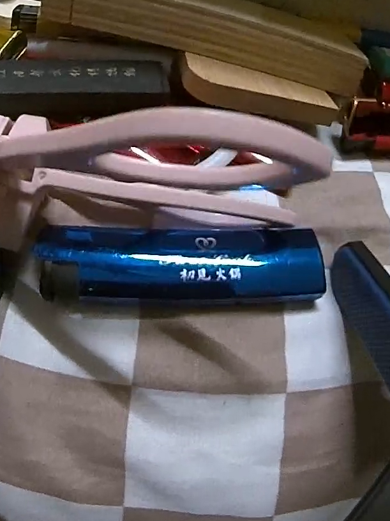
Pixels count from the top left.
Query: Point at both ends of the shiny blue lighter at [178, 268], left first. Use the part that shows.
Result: [32, 261] and [325, 262]
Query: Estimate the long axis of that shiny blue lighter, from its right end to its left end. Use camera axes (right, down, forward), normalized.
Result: [-1.00, 0.00, -0.10]
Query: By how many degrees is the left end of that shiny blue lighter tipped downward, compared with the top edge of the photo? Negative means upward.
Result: 0
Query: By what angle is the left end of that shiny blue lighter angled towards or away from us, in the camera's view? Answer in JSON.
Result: {"direction": "towards", "degrees": 4}
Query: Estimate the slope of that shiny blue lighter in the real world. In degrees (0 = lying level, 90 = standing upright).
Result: 0 degrees.
